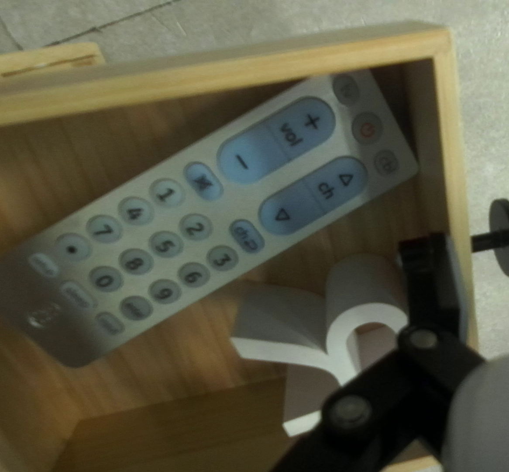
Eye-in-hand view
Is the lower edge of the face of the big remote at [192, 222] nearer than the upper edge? No.
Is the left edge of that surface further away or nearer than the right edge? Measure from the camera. Further away.
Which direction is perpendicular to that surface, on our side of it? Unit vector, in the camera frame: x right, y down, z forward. x=-0.11, y=0.42, z=-0.90
